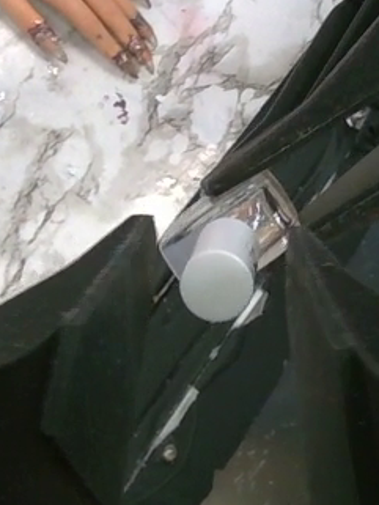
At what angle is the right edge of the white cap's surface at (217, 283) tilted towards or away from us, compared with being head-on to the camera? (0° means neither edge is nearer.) Towards us by 5°.
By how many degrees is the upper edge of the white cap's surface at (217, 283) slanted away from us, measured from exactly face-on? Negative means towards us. -22
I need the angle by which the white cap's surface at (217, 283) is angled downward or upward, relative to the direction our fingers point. Upward by 39°.
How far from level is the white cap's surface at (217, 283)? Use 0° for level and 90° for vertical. 35°.
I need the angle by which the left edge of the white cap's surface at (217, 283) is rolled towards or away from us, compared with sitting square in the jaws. Away from us by 3°.
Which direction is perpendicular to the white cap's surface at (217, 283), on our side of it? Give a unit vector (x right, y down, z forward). x=-0.13, y=0.32, z=-0.94
